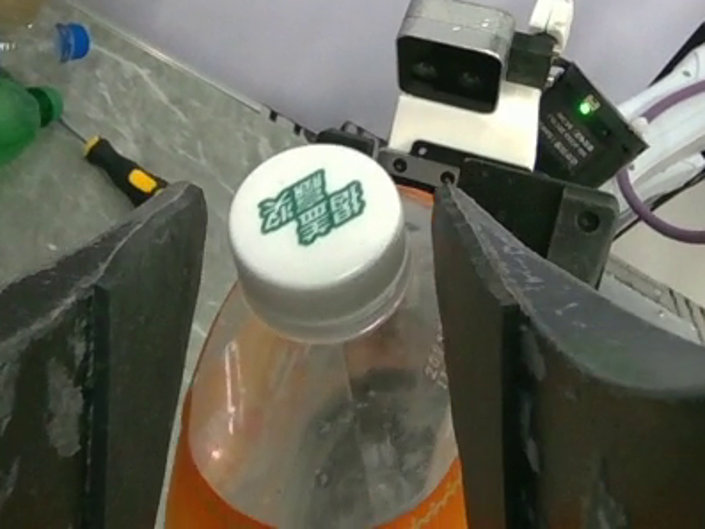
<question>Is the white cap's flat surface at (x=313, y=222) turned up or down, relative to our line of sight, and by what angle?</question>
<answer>up by 27 degrees</answer>
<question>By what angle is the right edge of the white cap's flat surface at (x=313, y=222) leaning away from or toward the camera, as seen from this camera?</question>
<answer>toward the camera by 7 degrees</answer>
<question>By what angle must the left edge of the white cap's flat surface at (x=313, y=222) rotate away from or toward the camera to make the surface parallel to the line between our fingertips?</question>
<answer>turn it toward the camera by 5 degrees</answer>
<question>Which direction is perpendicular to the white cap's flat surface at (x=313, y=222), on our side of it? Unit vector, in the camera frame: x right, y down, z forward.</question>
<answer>x=-0.07, y=-0.41, z=-0.91</answer>
